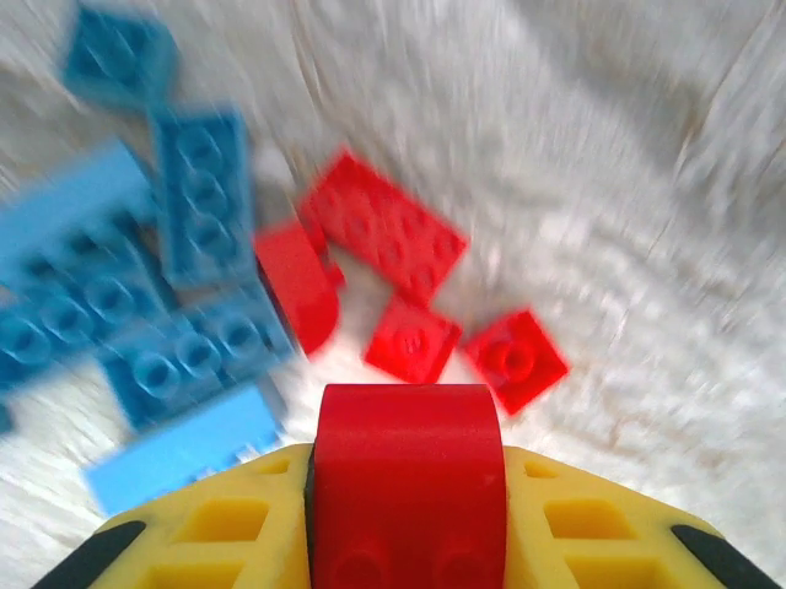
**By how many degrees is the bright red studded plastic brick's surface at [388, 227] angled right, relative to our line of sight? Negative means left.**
7

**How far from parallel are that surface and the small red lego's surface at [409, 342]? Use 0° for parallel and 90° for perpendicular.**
5 deg

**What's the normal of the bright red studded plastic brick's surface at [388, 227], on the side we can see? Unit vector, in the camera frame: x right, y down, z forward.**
(0.12, -0.03, -0.99)

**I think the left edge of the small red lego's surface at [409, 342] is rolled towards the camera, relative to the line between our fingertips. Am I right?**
yes

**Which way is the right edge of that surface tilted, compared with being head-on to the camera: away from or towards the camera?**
away from the camera

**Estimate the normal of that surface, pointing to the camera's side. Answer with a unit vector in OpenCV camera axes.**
(0.20, -0.05, -0.98)

